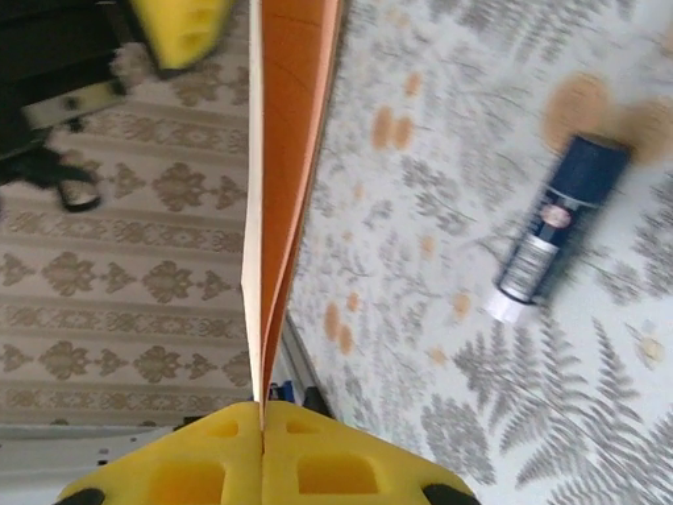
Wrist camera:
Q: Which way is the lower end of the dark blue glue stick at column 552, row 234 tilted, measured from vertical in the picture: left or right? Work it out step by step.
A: Ends: lower column 502, row 322; upper column 606, row 138
Result: left
